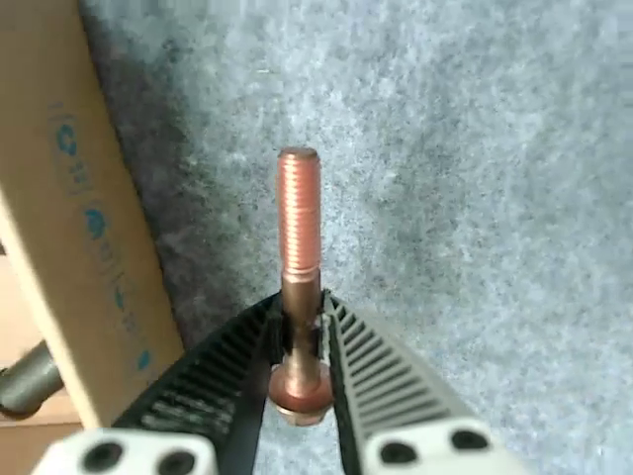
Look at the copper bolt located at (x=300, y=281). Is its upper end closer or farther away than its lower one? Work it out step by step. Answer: Ends: upper (x=299, y=148); lower (x=300, y=425)
Axis, lower to upper (right, down, forward): (0.01, -0.89, -0.46)
Result: closer
